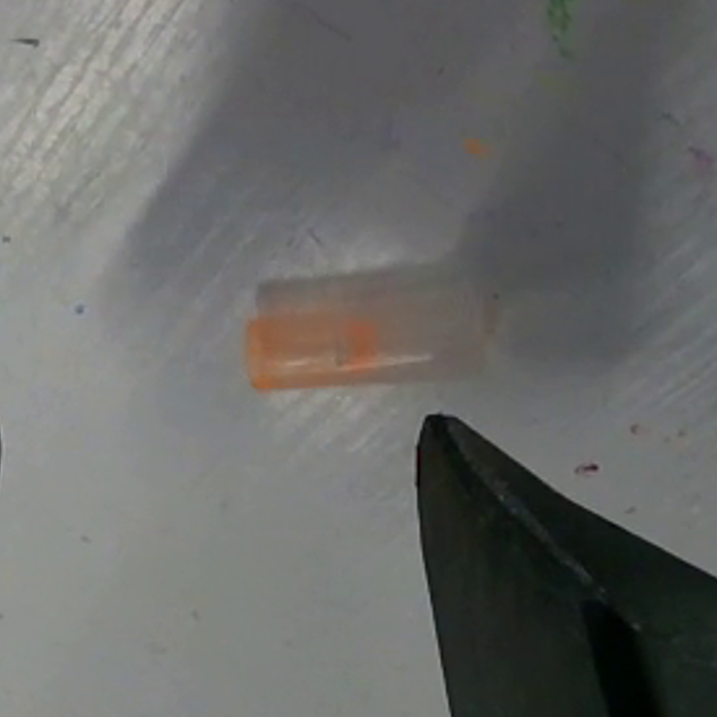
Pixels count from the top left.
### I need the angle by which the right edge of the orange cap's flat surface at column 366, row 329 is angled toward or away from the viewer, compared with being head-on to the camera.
6 deg toward.

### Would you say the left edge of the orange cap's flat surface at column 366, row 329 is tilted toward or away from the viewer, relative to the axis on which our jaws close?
Away.

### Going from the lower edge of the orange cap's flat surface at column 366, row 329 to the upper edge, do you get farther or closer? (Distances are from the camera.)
Closer.

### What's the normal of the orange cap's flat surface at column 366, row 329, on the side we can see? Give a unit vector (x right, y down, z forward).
[-0.10, 0.52, -0.85]

